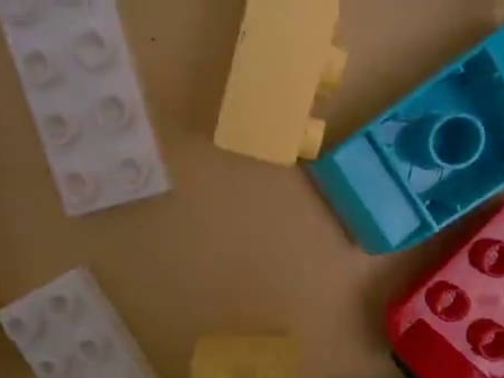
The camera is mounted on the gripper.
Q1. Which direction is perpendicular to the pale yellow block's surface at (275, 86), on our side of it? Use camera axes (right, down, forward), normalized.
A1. x=-0.02, y=0.07, z=-1.00

